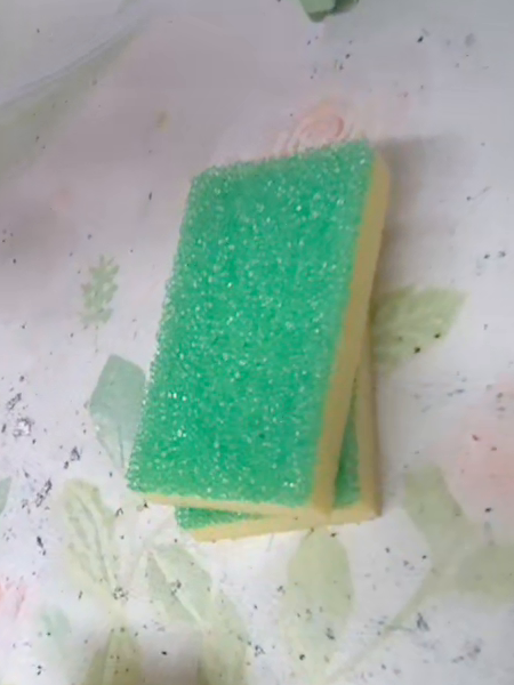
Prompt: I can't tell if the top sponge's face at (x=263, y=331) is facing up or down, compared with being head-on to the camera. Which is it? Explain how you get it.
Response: Normal (right, down, forward): [-0.44, -0.44, -0.78]
Result: up

